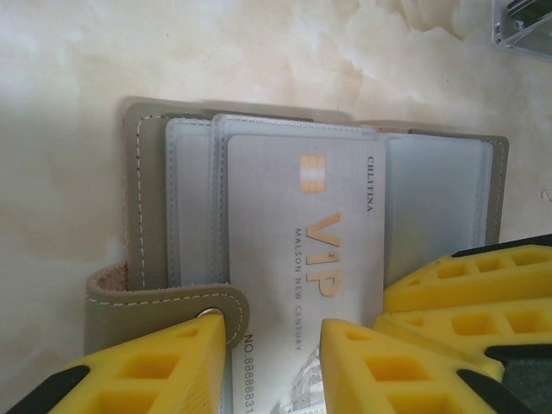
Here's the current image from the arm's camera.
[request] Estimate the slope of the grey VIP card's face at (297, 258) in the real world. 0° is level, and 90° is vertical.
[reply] 4 degrees
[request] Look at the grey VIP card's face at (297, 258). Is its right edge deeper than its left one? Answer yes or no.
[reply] yes
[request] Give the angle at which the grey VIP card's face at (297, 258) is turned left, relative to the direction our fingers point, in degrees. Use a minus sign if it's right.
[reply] -24
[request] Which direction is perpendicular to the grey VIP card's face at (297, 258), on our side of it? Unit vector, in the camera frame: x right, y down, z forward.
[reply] [0.40, 0.06, -0.92]
